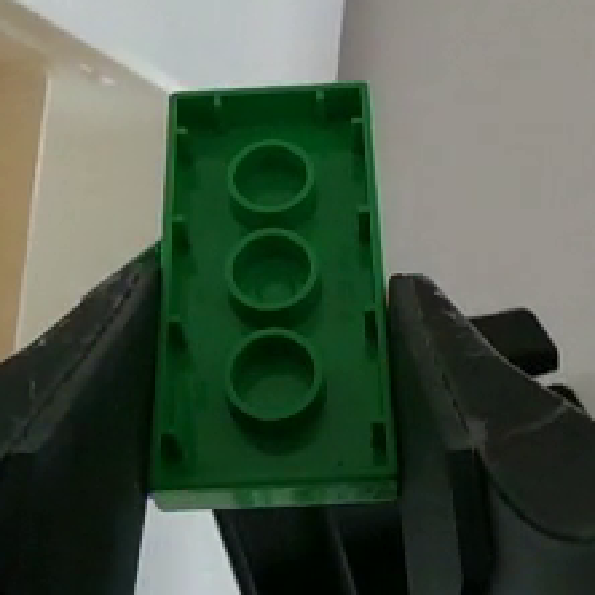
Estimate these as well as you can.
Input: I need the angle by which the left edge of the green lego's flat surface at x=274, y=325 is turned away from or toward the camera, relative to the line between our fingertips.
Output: away from the camera by 3 deg
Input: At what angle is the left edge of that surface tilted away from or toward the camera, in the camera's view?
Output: away from the camera by 7 deg
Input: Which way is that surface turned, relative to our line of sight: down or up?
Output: up
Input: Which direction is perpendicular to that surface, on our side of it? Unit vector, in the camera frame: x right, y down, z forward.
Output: x=-0.08, y=-0.54, z=-0.84
